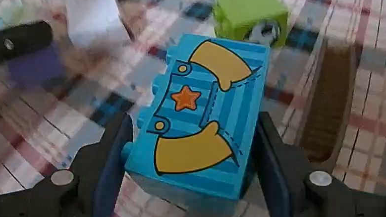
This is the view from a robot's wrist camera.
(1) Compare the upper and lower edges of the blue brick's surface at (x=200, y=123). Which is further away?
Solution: upper
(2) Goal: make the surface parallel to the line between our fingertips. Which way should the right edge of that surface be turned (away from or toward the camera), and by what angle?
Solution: turn it away from the camera by 5 degrees
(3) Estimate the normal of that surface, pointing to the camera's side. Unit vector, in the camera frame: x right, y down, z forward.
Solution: (-0.08, -0.49, -0.87)
